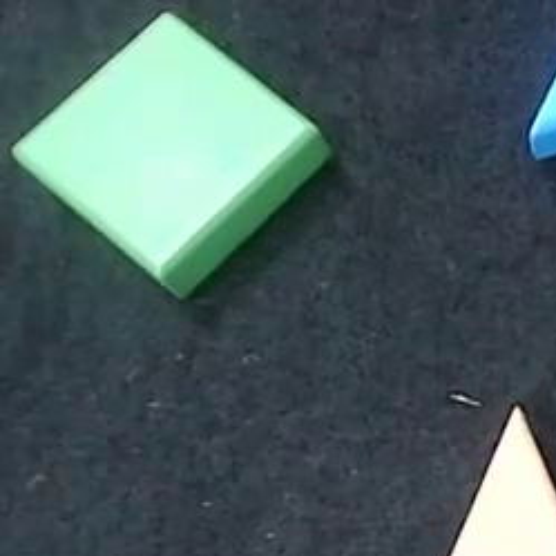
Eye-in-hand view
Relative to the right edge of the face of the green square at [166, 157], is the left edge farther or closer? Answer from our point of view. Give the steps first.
Normal (right, down, forward): x=-0.34, y=-0.42, z=-0.84
Result: Farther.
